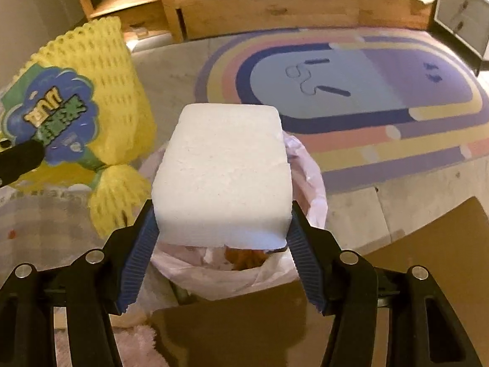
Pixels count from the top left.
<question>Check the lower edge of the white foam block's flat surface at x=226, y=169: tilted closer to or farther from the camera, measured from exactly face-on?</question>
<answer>closer</answer>
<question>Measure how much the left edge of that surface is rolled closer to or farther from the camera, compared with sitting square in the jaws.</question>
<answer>1 degree farther</answer>
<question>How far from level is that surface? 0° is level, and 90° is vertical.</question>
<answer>11 degrees</answer>
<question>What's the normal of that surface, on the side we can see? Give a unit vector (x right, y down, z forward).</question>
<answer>[0.06, -0.63, -0.78]</answer>
